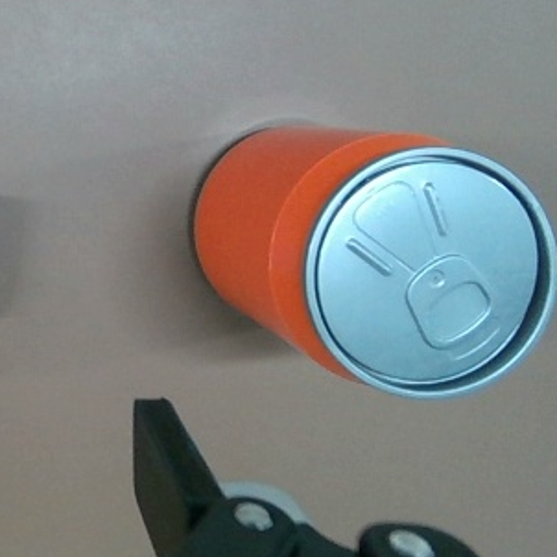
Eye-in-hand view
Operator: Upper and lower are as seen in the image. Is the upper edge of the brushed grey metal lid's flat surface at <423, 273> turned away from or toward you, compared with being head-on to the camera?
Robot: toward
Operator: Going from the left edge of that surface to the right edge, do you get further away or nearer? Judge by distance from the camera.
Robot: further away
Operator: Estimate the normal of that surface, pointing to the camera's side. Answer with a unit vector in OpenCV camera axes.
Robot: [0.41, 0.25, -0.88]
